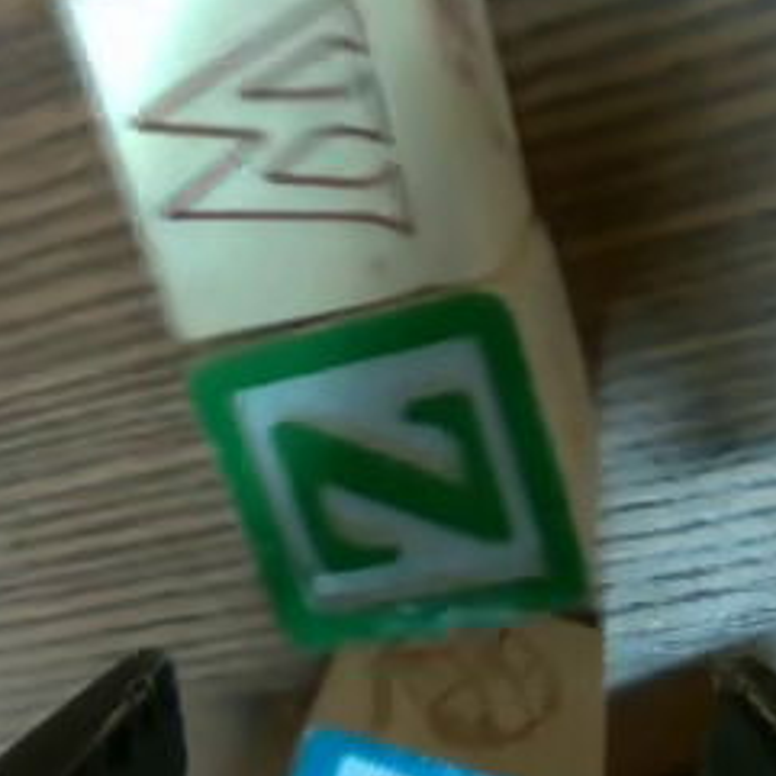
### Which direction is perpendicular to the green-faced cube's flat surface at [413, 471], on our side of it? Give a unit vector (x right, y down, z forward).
x=-0.19, y=0.39, z=-0.90

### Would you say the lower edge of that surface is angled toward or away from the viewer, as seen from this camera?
Away from the viewer

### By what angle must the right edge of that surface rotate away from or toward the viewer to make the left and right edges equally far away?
Turn it away from the viewer by 11°

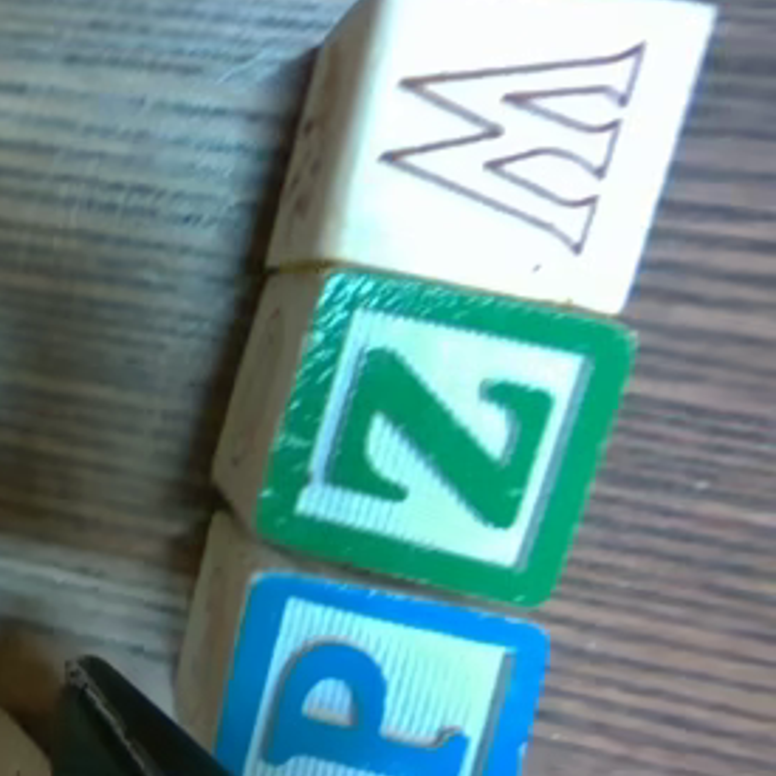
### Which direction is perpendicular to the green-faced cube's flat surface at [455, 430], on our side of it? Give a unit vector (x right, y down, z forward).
x=0.30, y=0.10, z=-0.95

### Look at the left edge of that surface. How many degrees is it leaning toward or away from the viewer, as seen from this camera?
Toward the viewer by 21°

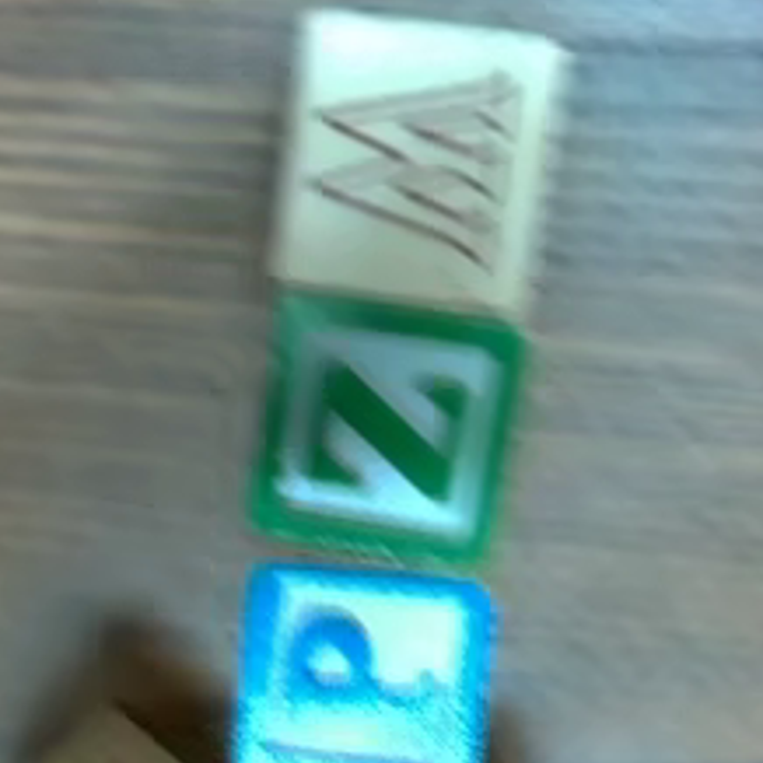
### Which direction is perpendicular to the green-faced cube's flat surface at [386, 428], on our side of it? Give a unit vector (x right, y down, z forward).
x=-0.03, y=0.16, z=-0.99

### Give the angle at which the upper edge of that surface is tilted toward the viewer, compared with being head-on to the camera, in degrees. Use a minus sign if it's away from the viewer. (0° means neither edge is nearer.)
12

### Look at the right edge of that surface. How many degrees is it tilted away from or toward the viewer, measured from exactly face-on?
Toward the viewer by 1°

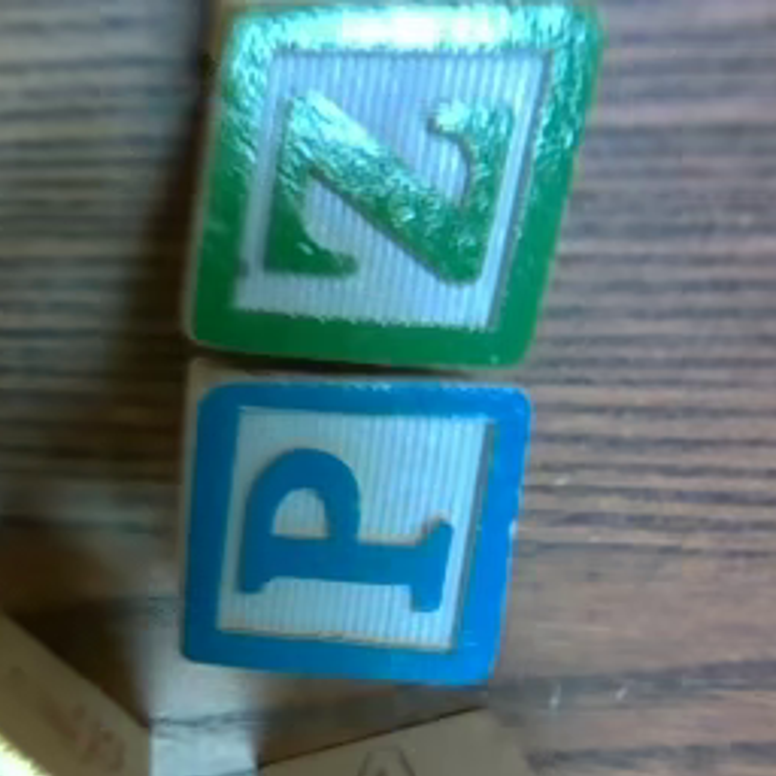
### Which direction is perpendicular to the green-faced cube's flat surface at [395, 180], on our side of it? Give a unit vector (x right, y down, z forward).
x=0.20, y=0.13, z=-0.97

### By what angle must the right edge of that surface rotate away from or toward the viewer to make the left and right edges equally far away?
Turn it toward the viewer by 11°

